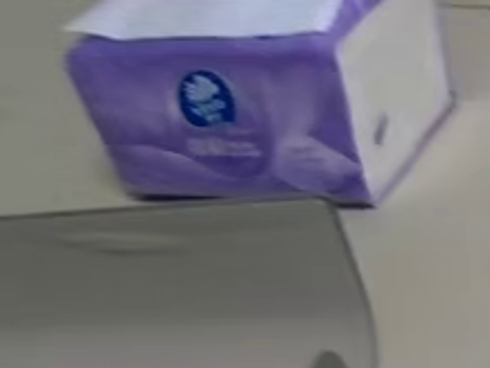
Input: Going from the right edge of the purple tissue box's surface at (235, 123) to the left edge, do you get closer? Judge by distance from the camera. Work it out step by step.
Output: Normal (right, down, forward): (-0.49, 0.46, -0.74)
Result: No
